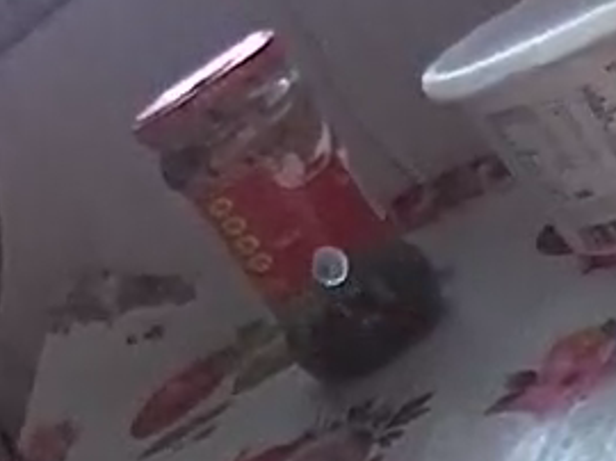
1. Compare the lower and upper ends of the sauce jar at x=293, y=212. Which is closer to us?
Upper.
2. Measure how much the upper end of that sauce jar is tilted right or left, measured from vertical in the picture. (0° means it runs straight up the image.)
Left by 33 degrees.
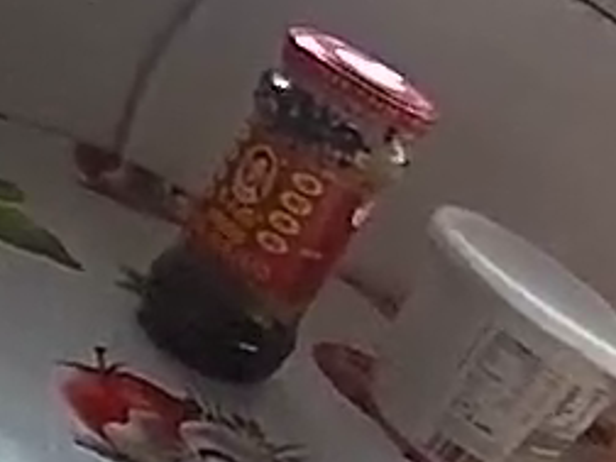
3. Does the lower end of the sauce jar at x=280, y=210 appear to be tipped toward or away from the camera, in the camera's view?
Away.
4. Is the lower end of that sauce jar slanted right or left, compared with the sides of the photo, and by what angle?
Left by 28 degrees.
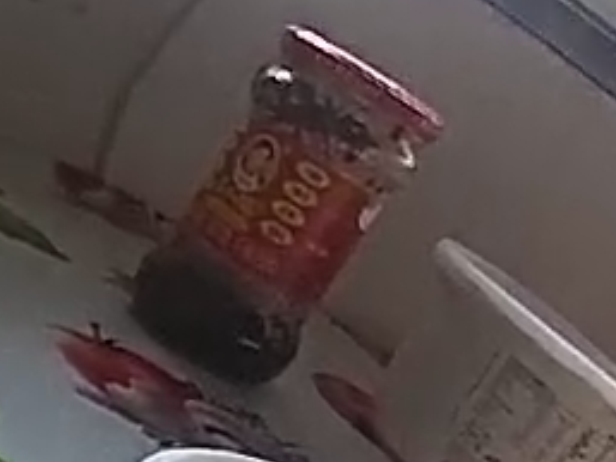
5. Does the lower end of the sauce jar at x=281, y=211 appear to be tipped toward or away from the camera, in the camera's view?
Away.
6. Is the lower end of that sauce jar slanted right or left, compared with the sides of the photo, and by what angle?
Left by 32 degrees.
